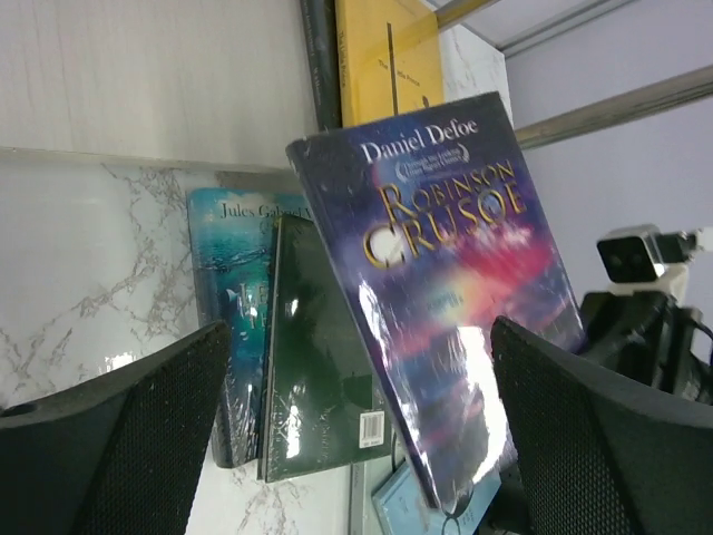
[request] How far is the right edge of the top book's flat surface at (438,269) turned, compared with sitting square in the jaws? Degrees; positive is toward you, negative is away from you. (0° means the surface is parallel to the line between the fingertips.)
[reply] -23
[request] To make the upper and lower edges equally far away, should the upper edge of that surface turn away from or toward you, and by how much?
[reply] Turn it toward me by 7°.
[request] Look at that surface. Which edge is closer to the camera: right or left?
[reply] The left edge.
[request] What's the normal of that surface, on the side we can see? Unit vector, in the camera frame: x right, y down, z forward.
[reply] [0.37, -0.11, -0.92]
